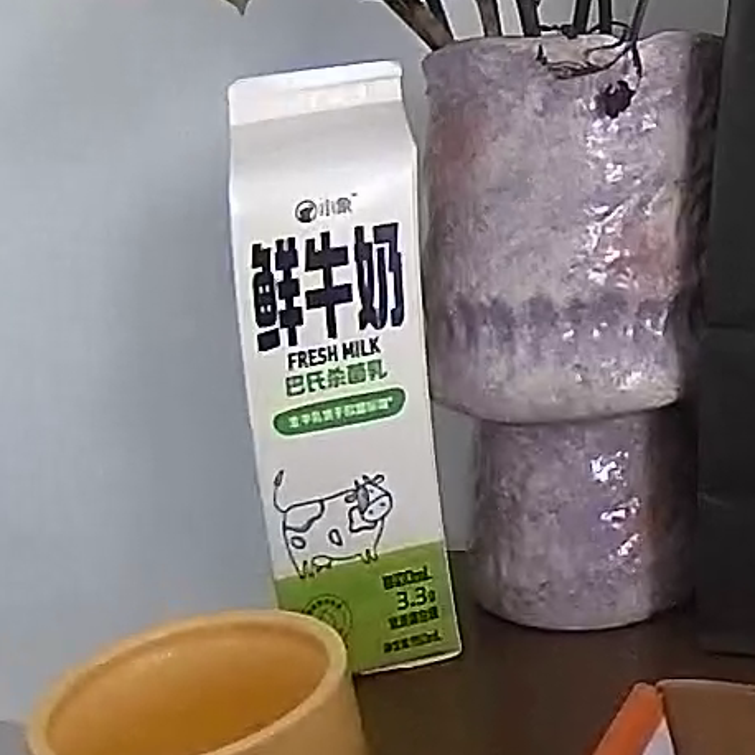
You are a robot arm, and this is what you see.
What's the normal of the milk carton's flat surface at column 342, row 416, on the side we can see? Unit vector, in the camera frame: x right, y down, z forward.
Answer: [0.13, 0.16, -0.98]
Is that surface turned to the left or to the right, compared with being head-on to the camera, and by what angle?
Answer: 6° right
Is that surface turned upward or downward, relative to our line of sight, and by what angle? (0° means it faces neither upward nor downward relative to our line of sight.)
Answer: 11° down
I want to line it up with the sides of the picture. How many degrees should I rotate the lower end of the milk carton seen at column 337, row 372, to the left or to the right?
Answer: Turn it 5° left
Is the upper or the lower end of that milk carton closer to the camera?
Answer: Upper
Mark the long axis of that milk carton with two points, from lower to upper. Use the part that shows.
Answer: column 377, row 676 and column 327, row 67
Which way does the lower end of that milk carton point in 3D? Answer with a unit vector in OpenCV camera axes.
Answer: [0.11, 0.98, 0.16]
